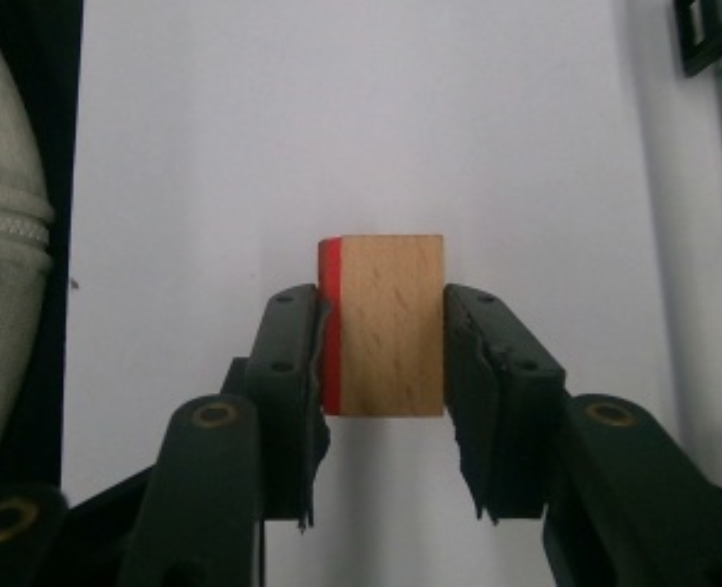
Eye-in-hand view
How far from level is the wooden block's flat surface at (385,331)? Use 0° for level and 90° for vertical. 9 degrees
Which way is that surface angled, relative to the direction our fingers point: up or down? up
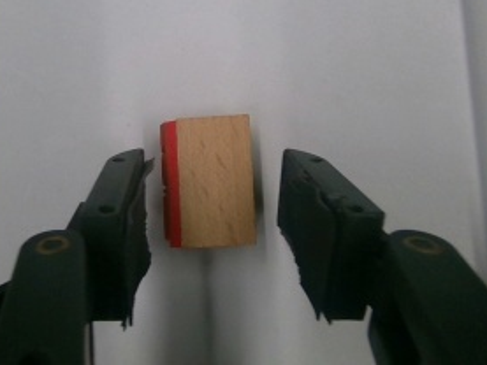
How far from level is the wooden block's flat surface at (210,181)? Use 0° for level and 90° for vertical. 2 degrees
